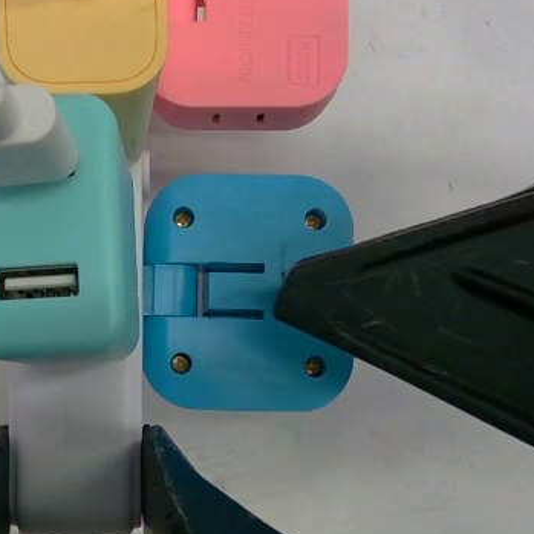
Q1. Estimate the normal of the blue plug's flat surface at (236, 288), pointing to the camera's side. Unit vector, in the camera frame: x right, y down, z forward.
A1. [0.23, -0.17, -0.96]

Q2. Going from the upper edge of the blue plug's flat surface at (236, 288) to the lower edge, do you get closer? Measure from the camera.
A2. yes

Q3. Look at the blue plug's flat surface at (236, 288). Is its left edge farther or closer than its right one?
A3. closer

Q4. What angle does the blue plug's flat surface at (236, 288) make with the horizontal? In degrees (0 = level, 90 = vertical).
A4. 22°

